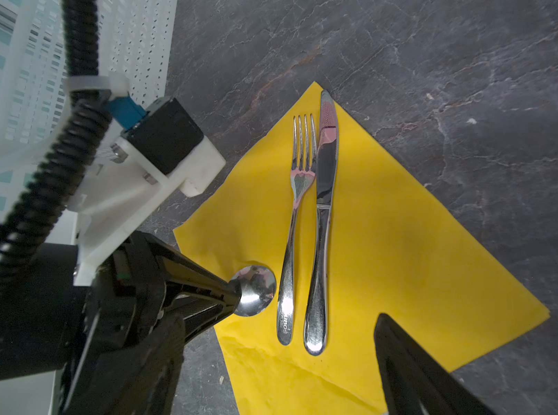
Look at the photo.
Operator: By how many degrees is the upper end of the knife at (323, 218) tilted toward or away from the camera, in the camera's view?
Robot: 7 degrees away
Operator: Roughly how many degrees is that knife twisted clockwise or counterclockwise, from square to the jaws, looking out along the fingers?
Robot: 7 degrees clockwise
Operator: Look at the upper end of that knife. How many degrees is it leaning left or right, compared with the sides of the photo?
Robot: 4 degrees right
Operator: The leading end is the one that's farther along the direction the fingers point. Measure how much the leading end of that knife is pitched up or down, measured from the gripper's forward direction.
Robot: 54 degrees up
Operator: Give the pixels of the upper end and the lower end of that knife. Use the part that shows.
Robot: (331, 89) and (314, 355)
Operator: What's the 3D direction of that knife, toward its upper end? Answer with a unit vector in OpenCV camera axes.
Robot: [0.10, -0.99, 0.12]
